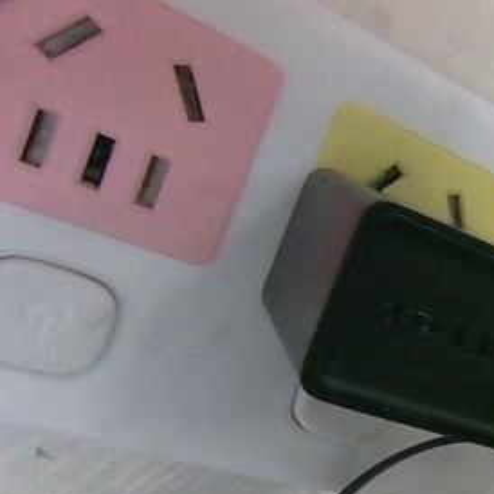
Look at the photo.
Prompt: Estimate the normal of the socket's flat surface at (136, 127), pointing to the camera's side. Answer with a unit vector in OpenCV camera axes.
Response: x=0.10, y=0.11, z=-0.99

